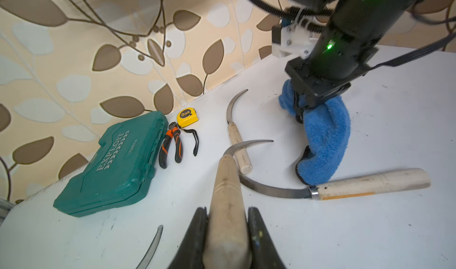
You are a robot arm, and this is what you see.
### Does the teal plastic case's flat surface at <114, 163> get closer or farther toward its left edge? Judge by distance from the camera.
farther

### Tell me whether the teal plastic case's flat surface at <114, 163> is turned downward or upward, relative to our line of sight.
upward

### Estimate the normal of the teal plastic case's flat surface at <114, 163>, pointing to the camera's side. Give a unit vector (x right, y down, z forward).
(-0.31, -0.67, -0.67)

